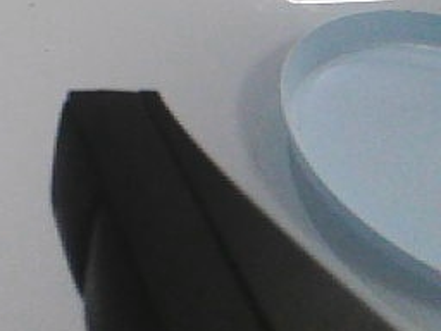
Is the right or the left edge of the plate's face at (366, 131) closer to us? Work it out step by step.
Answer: Normal (right, down, forward): (0.23, -0.61, -0.76)
Result: left
